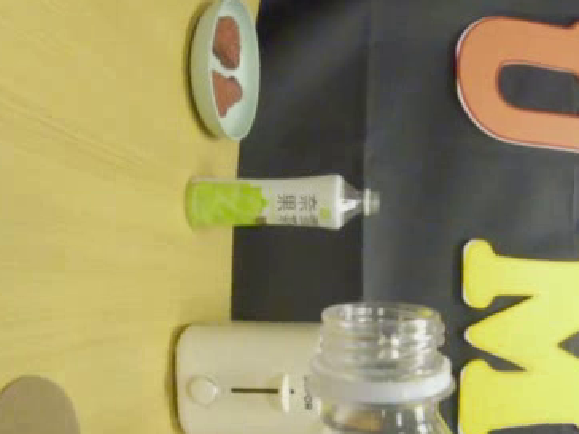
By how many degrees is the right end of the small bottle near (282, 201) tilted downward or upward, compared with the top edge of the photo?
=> 0 degrees
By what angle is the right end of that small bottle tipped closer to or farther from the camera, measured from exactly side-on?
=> 8 degrees closer
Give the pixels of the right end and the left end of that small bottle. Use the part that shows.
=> (378, 202) and (186, 203)
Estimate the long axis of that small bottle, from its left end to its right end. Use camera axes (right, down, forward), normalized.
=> [0.99, 0.01, -0.11]
